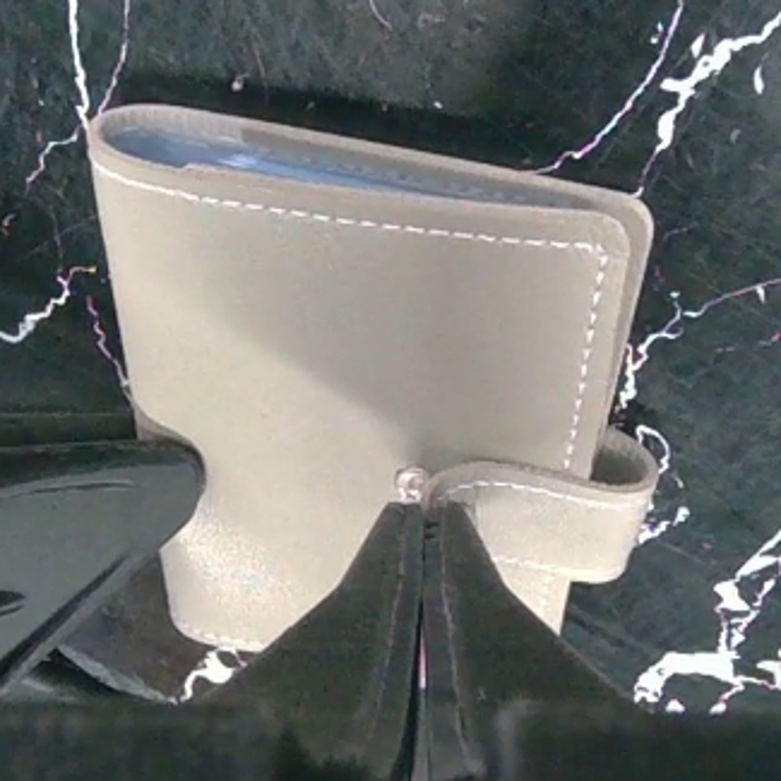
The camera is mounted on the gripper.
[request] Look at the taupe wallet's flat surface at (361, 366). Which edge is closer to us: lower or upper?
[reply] Upper
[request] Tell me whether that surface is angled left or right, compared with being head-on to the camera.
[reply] Left
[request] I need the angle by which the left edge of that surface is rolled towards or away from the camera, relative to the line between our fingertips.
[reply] Away by 14 degrees
